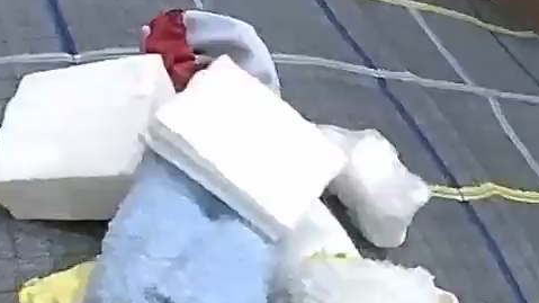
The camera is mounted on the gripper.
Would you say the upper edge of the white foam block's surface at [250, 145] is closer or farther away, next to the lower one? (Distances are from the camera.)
farther away
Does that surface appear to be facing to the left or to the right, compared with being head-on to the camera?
right
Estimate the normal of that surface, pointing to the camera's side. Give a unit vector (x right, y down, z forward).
(0.39, -0.55, -0.74)
